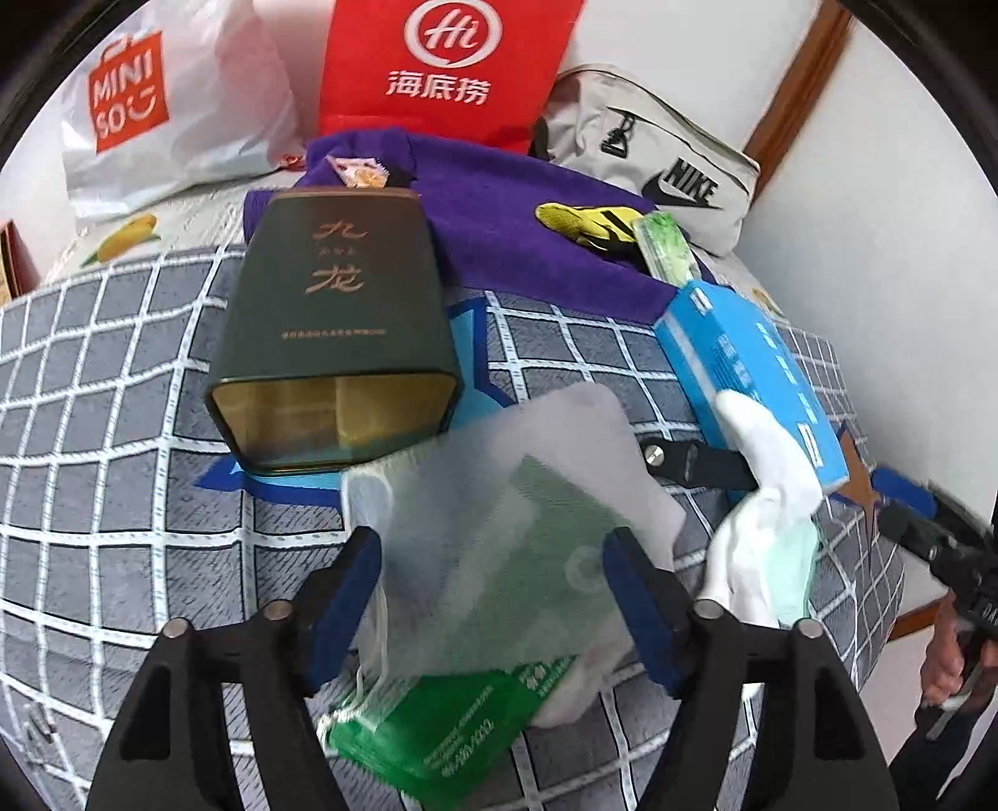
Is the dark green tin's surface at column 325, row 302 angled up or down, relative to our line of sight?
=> Up.
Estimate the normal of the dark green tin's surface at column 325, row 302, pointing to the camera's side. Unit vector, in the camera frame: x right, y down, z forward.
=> (0.30, -0.54, -0.78)
